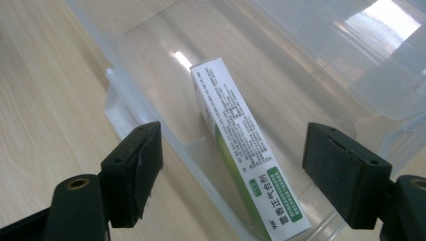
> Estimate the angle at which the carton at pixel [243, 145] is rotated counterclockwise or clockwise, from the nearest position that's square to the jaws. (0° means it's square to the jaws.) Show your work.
Ends: upper [202, 61]; lower [290, 240]
Axis, lower to upper (right, down, forward): (-0.40, -0.87, 0.30)
Fingers: (-0.01, -0.31, 0.95)
Result: 29 deg counterclockwise.
